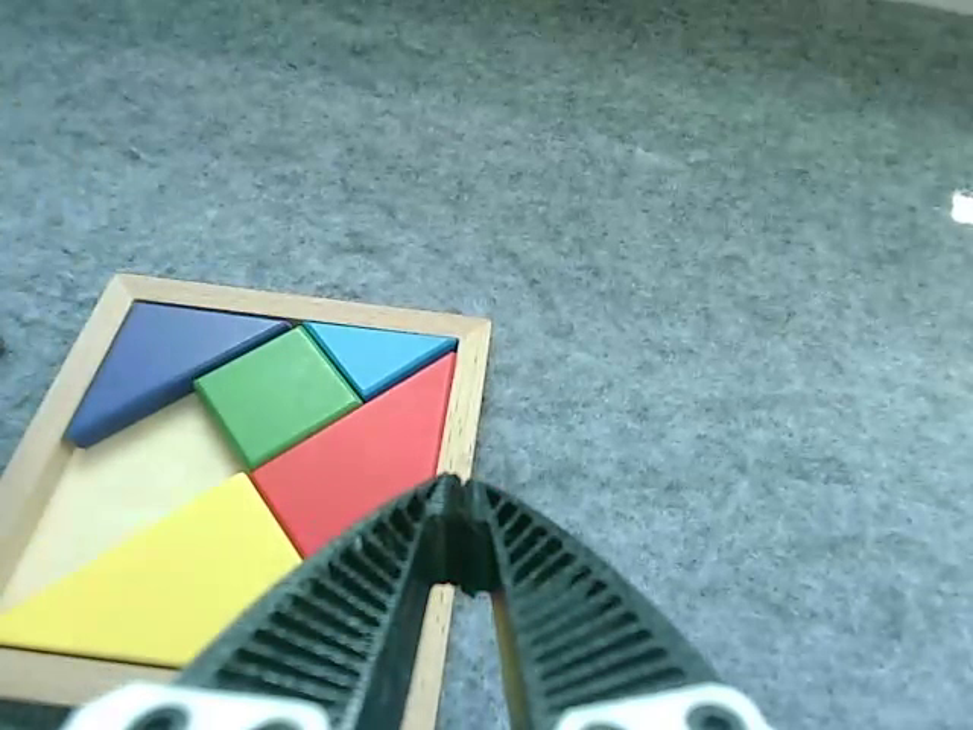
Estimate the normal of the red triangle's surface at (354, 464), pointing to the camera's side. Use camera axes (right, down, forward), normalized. x=0.06, y=-0.56, z=-0.83
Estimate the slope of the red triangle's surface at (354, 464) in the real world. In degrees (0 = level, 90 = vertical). 1 degree.
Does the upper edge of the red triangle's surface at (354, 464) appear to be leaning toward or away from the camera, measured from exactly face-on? Away.
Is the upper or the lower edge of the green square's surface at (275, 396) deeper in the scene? Upper.
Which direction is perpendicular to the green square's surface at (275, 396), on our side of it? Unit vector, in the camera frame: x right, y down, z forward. x=0.05, y=-0.57, z=-0.82
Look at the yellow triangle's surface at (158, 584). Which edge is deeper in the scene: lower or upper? Upper.
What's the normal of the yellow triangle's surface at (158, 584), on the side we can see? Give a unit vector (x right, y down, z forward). x=0.05, y=-0.56, z=-0.82
